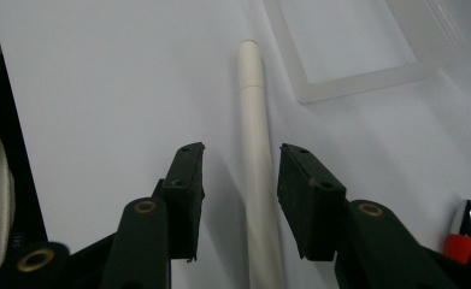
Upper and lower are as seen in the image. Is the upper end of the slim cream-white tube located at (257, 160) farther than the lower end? Yes.
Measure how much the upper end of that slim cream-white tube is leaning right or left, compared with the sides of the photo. 4° left.
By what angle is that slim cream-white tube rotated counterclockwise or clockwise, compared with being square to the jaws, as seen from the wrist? 1° counterclockwise.
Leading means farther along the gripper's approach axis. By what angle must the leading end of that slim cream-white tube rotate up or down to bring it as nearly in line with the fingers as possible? Turn it 54° down.
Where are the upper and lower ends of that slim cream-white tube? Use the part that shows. (250, 40) and (265, 288)
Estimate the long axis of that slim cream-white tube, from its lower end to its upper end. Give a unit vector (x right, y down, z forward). (-0.04, -0.95, 0.31)
